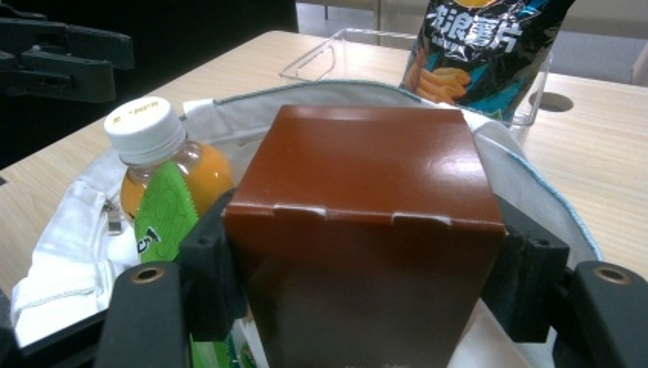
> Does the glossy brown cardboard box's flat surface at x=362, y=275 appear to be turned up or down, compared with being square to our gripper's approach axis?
down
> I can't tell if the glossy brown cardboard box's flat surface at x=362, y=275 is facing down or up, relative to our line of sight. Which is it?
down
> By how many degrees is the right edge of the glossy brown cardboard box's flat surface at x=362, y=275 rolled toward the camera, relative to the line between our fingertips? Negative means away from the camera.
6
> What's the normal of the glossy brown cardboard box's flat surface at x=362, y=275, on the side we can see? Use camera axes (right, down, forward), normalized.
x=-0.10, y=0.57, z=-0.81
